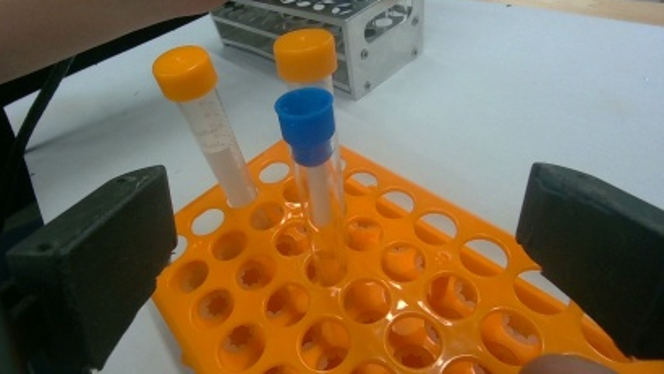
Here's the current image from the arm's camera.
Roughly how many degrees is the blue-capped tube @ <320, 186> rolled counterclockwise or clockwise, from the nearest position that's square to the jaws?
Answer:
8 degrees counterclockwise
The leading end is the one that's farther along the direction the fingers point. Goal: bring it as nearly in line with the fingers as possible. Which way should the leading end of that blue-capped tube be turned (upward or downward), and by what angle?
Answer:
Turn it 62 degrees upward
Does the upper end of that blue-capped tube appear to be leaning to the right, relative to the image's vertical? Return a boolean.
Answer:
False
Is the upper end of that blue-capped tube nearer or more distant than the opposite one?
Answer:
Nearer
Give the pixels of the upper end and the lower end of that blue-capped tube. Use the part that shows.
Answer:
<304, 88> and <336, 284>
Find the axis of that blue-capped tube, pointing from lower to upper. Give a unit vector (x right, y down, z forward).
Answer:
(-0.09, -0.67, -0.73)
